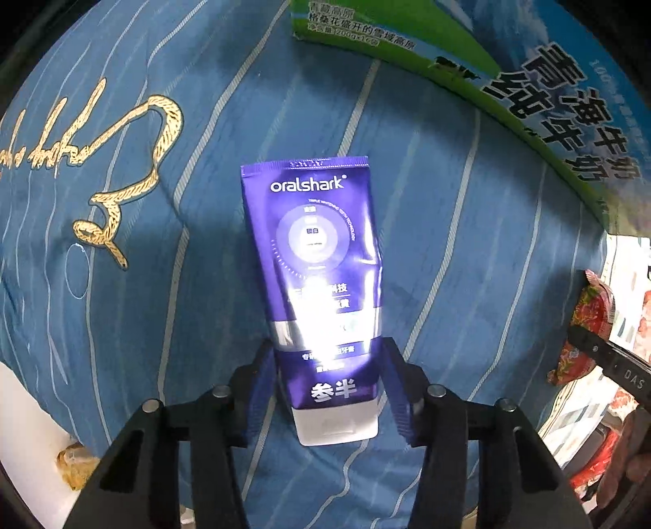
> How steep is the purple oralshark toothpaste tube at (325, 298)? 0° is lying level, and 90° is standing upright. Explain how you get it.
Ends: upper (310, 154); lower (341, 441)
Axis, lower to upper (right, down, forward): (-0.10, -0.98, -0.16)
Up: (0.07, 0.10, -0.99)
Result: 3 deg.
